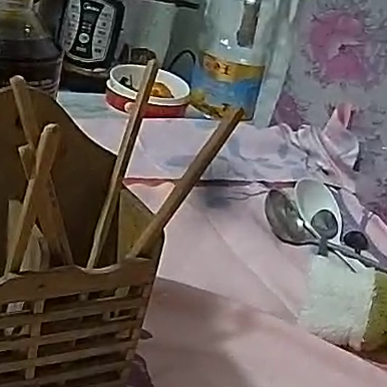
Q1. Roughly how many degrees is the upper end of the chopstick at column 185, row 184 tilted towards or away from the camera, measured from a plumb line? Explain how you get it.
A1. Ends: upper column 239, row 108; lower column 130, row 261
Axis, lower to upper (right, down, forward): (0.53, -0.72, -0.46)
Up: (0.24, -0.87, -0.43)
Result: 4 degrees towards the camera

